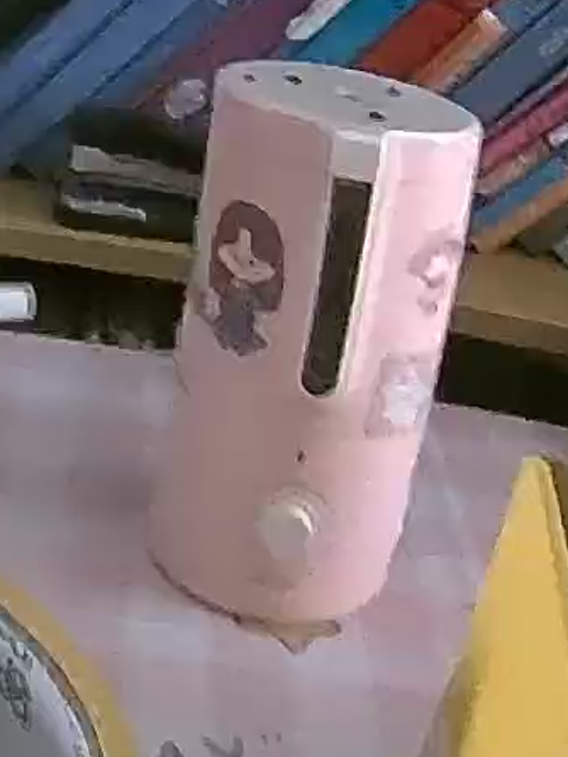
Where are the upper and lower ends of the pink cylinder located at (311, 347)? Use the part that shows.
(361, 73) and (245, 618)
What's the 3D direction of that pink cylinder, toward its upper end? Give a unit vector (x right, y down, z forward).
x=0.20, y=-0.89, z=-0.41
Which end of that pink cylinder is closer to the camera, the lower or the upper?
The upper end
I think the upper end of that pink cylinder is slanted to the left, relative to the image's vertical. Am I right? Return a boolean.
False
